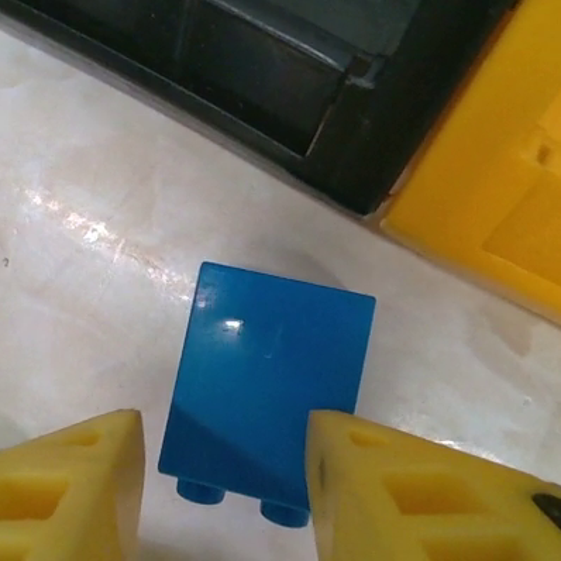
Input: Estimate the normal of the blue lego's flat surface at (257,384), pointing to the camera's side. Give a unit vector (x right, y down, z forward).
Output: x=0.01, y=-0.07, z=-1.00
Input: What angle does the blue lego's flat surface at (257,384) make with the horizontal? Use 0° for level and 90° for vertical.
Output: 4 degrees
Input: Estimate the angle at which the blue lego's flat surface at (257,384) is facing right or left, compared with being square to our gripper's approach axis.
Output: left by 6 degrees
